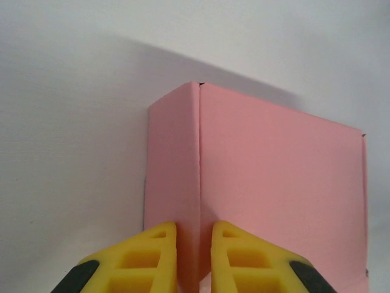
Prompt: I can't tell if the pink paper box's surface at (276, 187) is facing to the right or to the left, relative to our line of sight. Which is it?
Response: right

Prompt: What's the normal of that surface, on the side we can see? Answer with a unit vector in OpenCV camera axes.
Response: (0.57, -0.08, -0.82)

